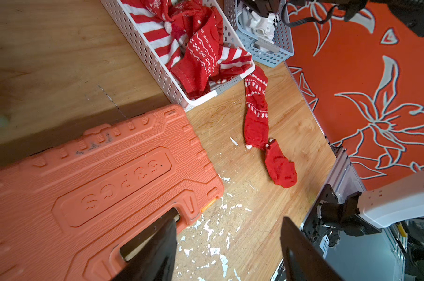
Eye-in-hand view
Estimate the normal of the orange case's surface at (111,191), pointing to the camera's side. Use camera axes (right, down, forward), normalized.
[0.41, -0.22, -0.89]

